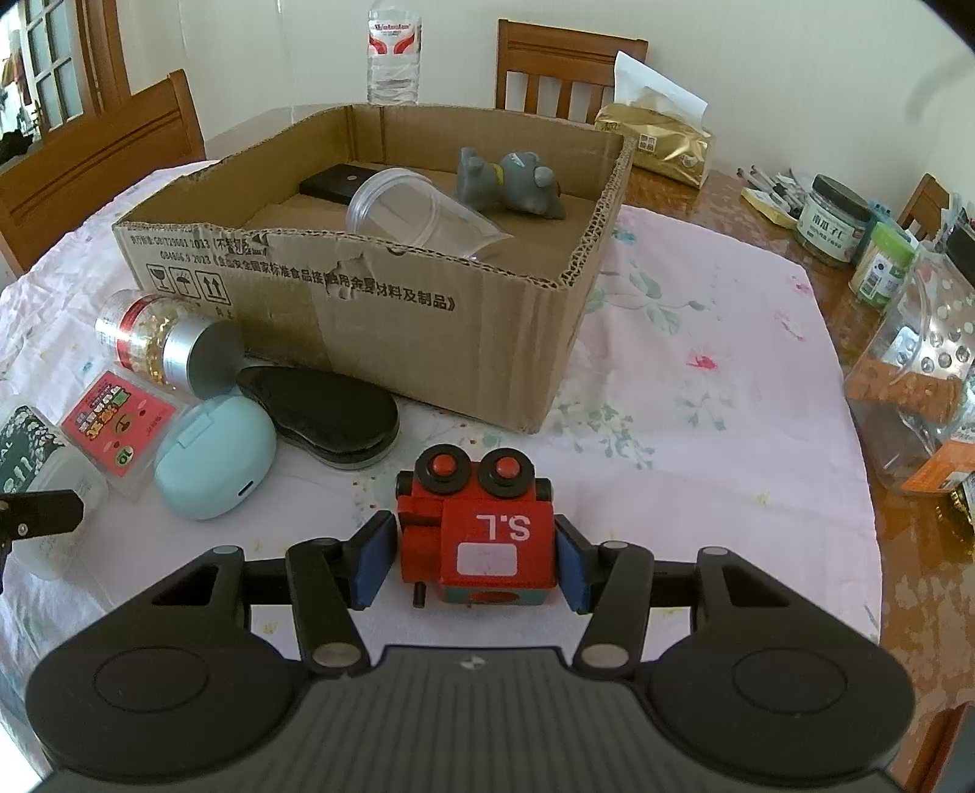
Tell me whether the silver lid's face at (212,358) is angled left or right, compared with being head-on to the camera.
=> right
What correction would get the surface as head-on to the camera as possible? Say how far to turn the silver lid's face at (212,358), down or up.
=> turn it up by 16°
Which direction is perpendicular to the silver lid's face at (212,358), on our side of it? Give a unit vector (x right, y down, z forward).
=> (0.93, 0.27, -0.23)
